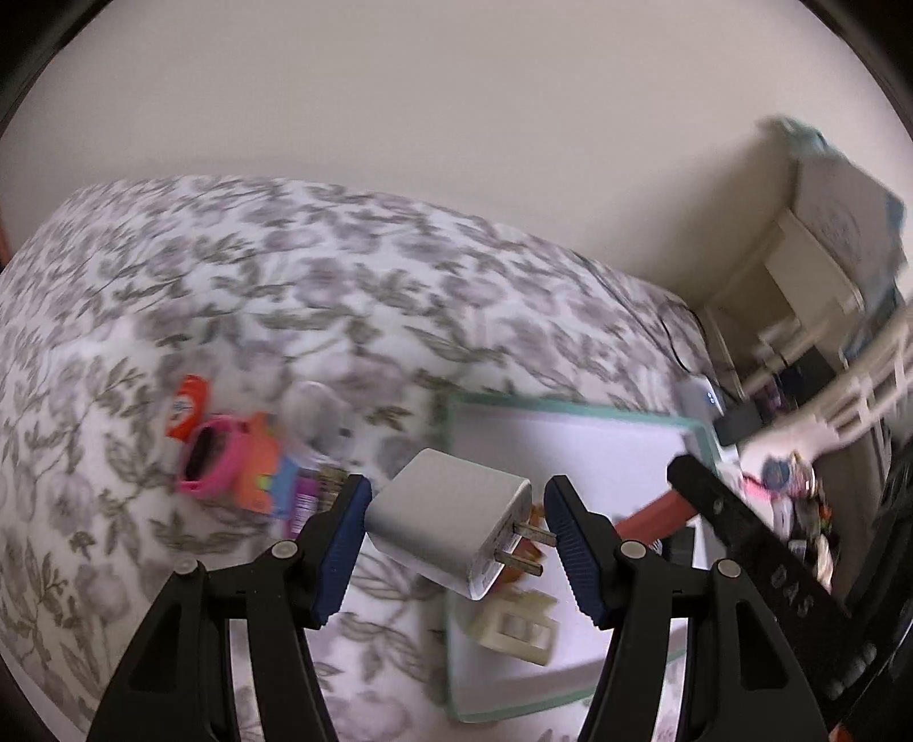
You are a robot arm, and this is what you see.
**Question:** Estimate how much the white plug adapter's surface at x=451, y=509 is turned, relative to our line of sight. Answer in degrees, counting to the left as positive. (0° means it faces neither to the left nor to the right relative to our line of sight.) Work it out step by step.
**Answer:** Normal (right, down, forward): [-0.15, -0.77, -0.62]
Result: 10

